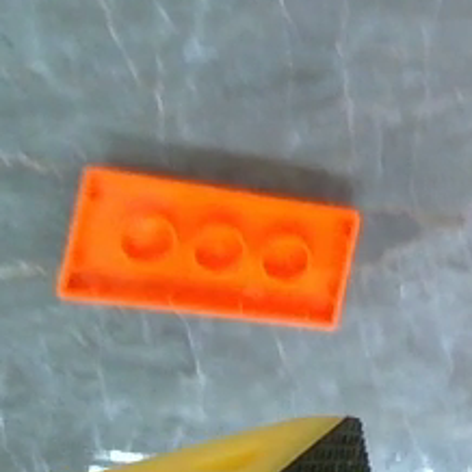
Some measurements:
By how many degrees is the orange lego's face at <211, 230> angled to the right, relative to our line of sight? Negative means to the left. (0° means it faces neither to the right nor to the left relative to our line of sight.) -3
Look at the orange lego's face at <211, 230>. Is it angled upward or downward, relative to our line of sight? down
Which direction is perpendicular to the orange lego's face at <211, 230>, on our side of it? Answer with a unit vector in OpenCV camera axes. (-0.03, 0.15, -0.99)
